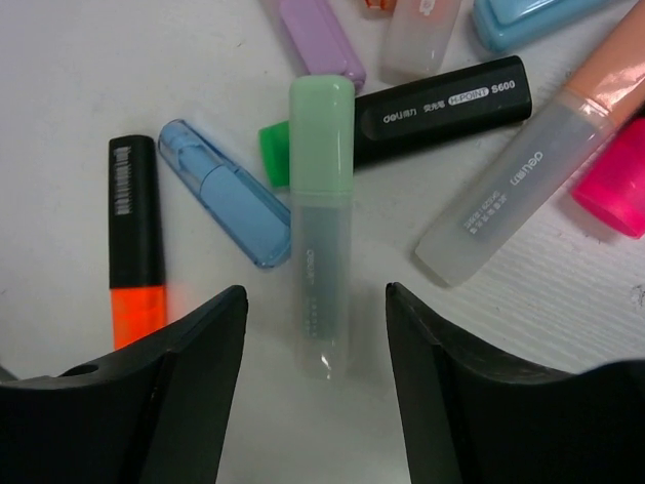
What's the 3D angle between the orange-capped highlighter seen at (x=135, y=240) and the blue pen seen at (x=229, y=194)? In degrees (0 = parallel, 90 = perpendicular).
40 deg
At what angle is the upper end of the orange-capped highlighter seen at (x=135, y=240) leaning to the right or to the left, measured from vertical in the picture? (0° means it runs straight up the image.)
Left by 4 deg
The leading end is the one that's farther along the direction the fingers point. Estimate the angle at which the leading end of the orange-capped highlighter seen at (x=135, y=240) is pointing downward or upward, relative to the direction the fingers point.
Up by 37 deg
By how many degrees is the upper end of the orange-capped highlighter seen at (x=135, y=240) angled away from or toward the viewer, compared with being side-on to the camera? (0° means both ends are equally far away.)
Away by 6 deg
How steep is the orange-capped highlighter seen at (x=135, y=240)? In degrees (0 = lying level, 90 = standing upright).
2 deg
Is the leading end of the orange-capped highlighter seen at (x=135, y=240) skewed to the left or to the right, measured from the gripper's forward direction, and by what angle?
Left by 6 deg
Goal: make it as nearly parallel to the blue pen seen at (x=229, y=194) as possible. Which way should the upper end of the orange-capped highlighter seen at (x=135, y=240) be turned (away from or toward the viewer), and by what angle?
Turn it away from the viewer by 24 deg
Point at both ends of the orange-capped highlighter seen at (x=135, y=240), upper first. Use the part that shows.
(x=128, y=135) and (x=142, y=345)
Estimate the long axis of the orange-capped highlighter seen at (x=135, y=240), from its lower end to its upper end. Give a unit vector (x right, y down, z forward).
[-0.10, -0.99, 0.06]
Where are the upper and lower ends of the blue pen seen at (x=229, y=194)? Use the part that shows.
(x=164, y=126) and (x=288, y=256)
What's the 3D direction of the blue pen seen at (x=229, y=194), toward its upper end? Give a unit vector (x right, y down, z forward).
[-0.69, -0.69, 0.23]
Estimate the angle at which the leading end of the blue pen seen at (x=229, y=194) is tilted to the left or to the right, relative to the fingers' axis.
Left by 45 deg
